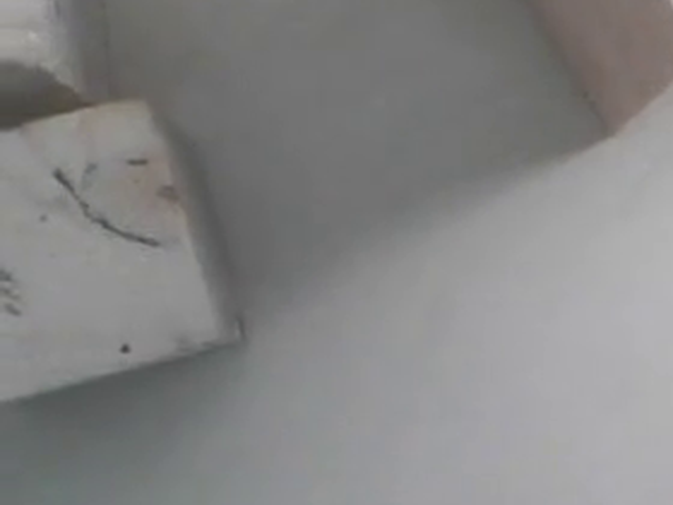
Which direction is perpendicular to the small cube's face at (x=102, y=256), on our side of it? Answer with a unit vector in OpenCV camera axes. [-0.05, -0.06, -1.00]
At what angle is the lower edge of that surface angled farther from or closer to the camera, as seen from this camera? closer to the camera by 3 degrees
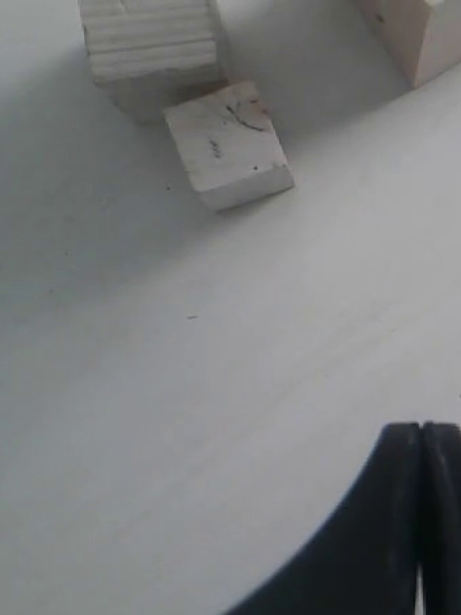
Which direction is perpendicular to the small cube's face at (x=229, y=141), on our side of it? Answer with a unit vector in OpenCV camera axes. [-0.19, -0.06, -0.98]
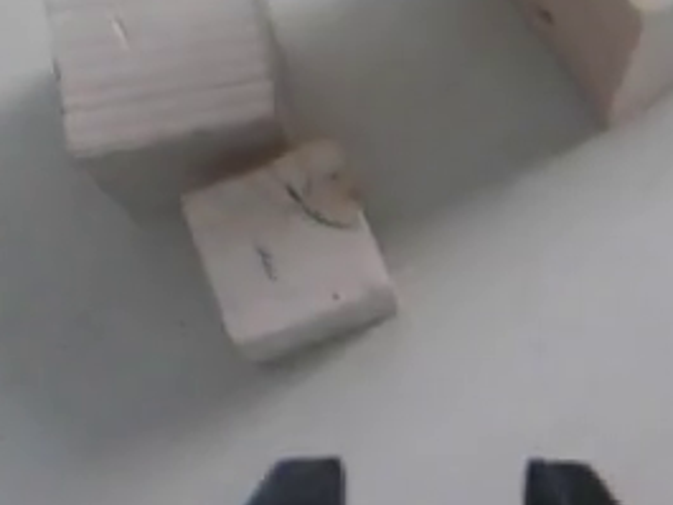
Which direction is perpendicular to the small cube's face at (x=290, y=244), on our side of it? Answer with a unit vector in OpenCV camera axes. [-0.11, -0.20, -0.97]
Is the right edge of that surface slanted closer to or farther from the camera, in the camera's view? closer to the camera
